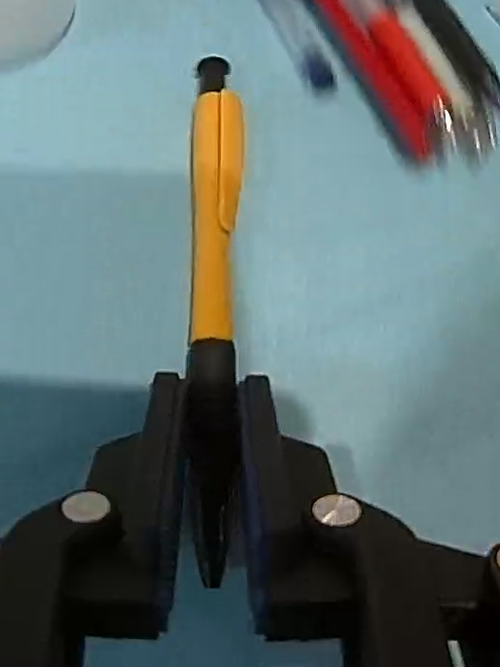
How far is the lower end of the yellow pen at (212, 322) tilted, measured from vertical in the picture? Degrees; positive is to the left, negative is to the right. 1
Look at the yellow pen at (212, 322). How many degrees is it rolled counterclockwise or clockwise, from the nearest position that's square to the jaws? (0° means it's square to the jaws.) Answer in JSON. {"direction": "none", "degrees": 0}
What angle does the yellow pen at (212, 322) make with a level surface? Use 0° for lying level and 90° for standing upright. 2°
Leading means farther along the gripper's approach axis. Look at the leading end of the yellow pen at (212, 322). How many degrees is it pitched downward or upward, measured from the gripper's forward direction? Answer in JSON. {"direction": "up", "degrees": 48}
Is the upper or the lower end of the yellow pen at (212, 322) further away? Upper
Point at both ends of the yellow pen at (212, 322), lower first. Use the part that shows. (210, 586) and (215, 56)
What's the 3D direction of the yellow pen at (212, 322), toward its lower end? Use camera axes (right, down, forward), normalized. (0.01, 0.95, -0.31)
